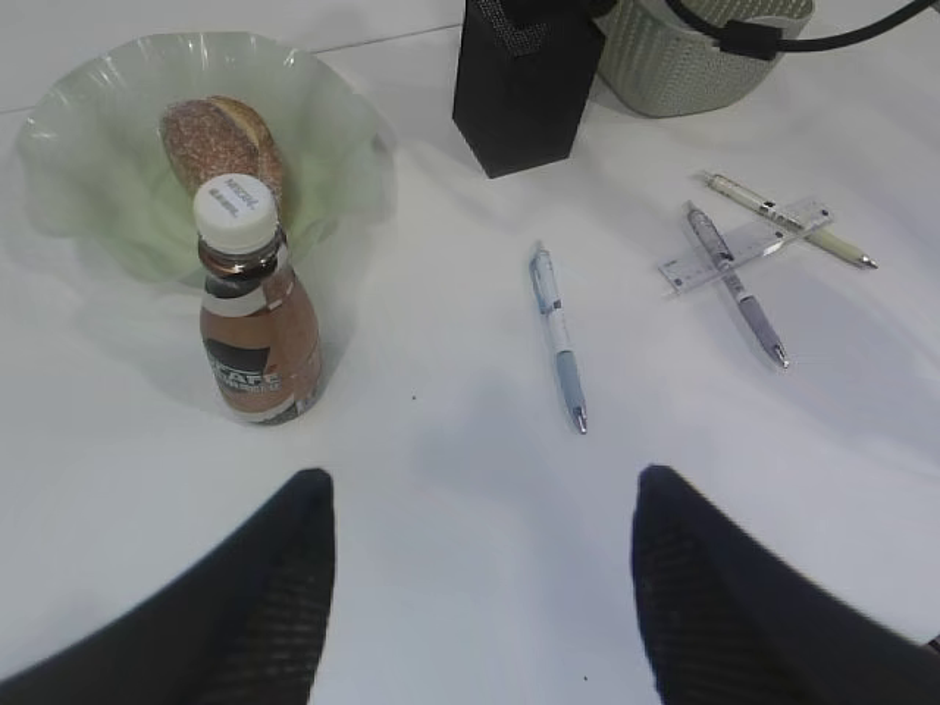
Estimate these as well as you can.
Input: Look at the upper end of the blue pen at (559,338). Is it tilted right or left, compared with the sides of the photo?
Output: left
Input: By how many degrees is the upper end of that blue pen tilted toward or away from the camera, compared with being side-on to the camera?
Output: away by 30°
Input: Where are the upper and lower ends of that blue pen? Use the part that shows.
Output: (535,243) and (583,434)
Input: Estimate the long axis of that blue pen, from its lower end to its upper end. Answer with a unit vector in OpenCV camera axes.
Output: [-0.15, -0.86, 0.49]
